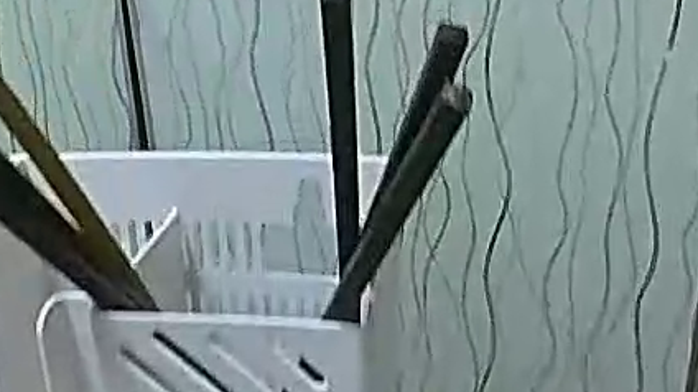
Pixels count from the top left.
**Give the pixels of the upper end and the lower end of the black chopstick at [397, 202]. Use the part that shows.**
[462, 82] and [331, 322]

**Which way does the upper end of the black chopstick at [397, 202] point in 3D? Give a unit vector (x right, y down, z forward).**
(0.29, -0.60, -0.74)

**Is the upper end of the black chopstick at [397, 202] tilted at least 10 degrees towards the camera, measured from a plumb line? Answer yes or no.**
yes

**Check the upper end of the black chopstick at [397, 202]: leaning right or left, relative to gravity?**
right

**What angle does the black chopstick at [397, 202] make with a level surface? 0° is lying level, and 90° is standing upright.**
56 degrees

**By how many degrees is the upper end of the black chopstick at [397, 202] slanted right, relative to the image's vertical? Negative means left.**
29

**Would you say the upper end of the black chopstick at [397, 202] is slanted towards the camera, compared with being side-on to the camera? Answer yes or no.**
yes

